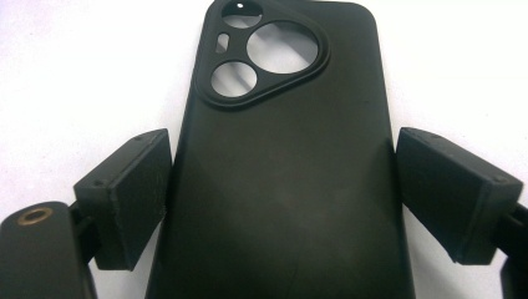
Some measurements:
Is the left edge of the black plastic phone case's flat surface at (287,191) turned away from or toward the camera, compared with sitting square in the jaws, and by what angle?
1° away.

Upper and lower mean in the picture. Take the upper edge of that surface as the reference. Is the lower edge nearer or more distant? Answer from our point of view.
Nearer.

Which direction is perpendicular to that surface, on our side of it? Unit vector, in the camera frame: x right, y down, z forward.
[0.00, -0.41, -0.91]

